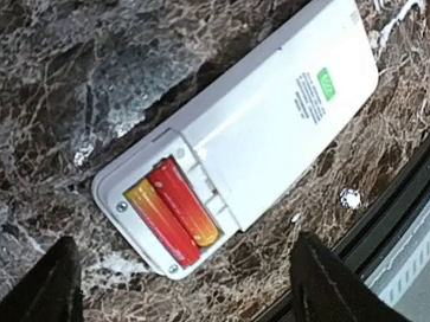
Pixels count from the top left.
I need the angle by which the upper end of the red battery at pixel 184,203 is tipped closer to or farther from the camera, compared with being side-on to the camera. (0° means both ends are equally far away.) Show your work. Ends: upper 156,163; lower 212,243
Axis, lower to upper (right, down, forward): [-0.43, -0.72, -0.55]
Result: Closer by 37 degrees
